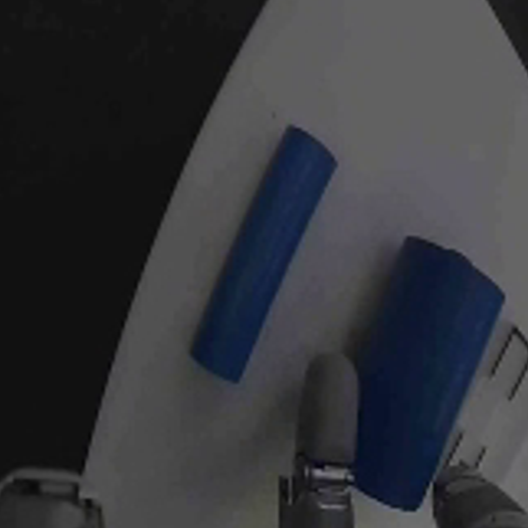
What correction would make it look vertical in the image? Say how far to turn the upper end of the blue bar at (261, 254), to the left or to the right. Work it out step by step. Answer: Ends: upper (315, 138); lower (214, 372)
Result: Turn it 23 degrees to the left
